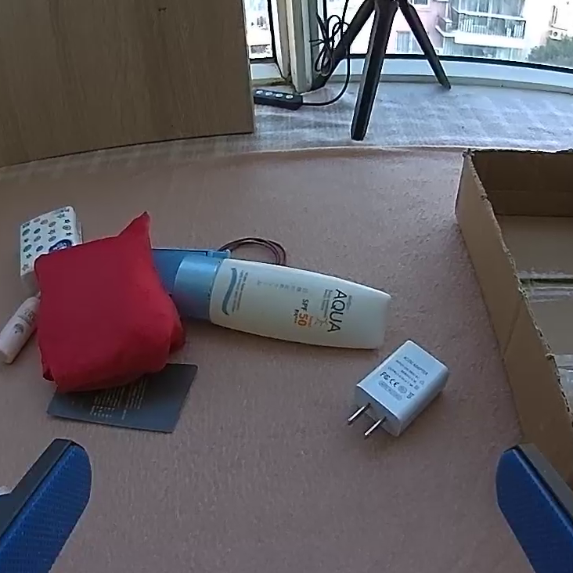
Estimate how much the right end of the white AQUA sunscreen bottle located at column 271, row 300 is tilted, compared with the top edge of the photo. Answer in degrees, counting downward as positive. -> 11
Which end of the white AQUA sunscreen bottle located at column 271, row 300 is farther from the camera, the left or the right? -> The left end
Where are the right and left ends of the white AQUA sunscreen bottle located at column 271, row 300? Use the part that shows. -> column 386, row 323 and column 156, row 277
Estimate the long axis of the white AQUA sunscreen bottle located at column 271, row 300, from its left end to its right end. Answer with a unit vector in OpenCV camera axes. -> x=0.97, y=0.19, z=-0.15
